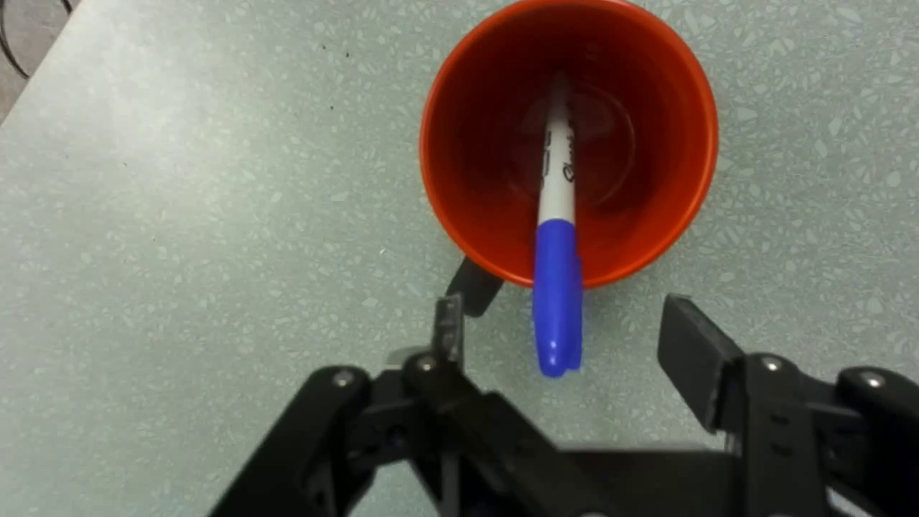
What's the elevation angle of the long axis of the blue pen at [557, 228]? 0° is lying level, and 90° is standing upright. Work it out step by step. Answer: Ends: lower [555, 376]; upper [558, 74]
Axis, upper to lower (right, down, forward): x=-0.12, y=0.80, z=-0.59
Up: x=-0.22, y=0.20, z=-0.95
Result: 48 degrees
